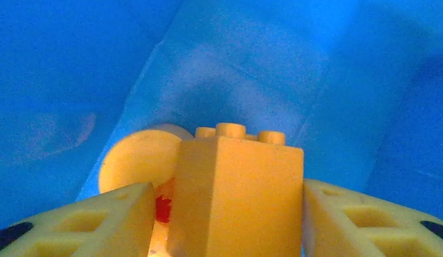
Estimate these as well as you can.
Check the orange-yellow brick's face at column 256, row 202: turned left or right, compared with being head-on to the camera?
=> right
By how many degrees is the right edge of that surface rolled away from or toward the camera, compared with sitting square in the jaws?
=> away by 25 degrees
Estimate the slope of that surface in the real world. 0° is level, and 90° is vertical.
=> 23 degrees
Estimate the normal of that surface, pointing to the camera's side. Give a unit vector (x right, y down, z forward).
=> (0.41, -0.06, -0.91)
